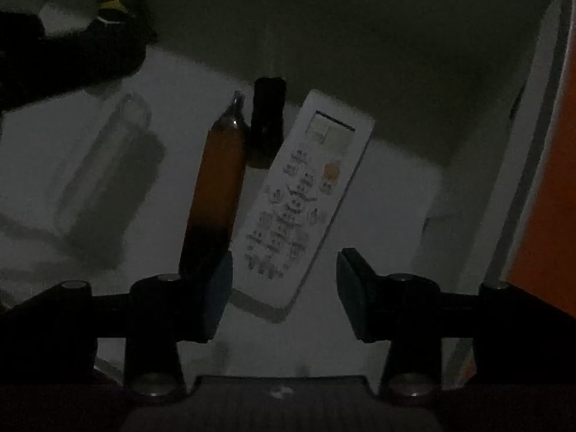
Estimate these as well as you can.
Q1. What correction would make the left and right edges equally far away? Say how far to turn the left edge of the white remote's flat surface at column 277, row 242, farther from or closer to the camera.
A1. turn it 1° farther from the camera

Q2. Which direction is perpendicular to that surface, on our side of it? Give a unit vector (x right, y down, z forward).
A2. [0.04, -0.05, -1.00]

